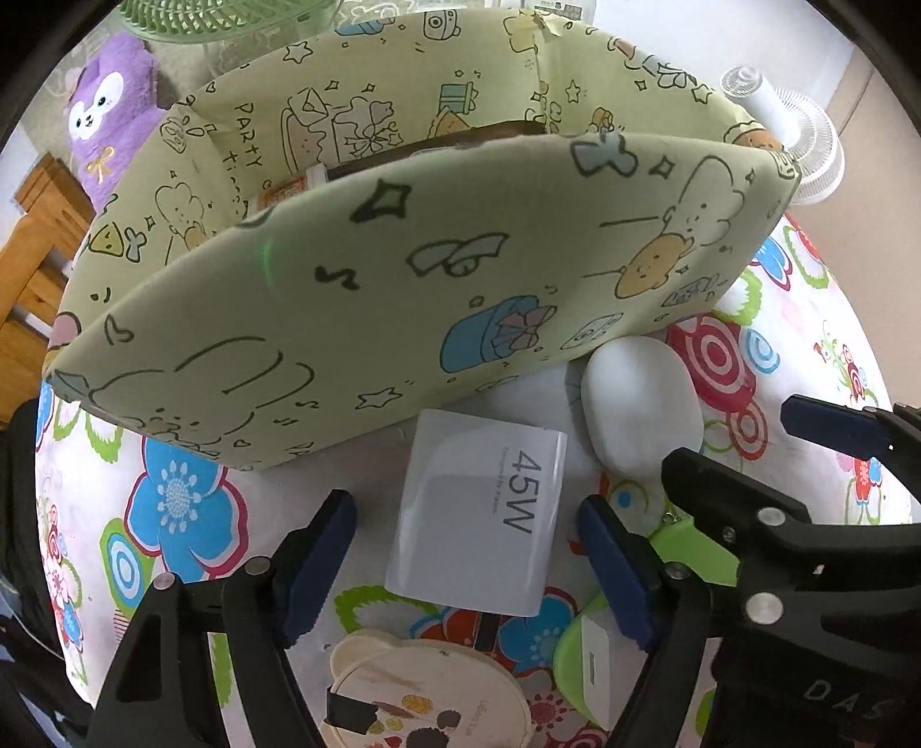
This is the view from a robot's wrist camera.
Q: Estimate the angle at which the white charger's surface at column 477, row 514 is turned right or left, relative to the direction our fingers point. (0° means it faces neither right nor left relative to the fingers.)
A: left by 3°
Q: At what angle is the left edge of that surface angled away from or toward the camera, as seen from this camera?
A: 0°
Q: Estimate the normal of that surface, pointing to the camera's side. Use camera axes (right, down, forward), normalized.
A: (-0.04, -0.39, -0.92)
